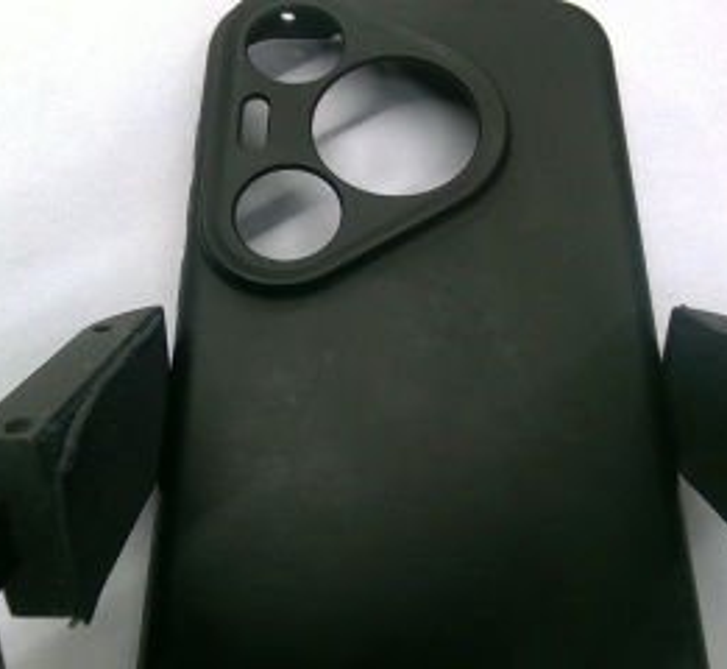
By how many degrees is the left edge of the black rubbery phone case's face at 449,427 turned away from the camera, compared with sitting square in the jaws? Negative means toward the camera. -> 1
